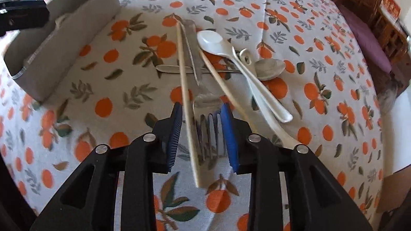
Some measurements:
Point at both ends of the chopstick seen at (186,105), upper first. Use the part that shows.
(178,21) and (199,187)

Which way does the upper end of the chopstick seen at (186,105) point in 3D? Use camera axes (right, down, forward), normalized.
(-0.17, -0.94, 0.31)

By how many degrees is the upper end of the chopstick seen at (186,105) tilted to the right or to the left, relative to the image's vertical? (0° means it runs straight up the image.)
left by 7 degrees

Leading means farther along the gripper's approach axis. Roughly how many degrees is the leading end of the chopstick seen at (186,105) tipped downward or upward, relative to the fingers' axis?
up by 40 degrees

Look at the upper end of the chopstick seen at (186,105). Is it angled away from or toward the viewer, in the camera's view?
away

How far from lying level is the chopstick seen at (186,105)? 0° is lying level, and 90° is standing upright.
1 degree

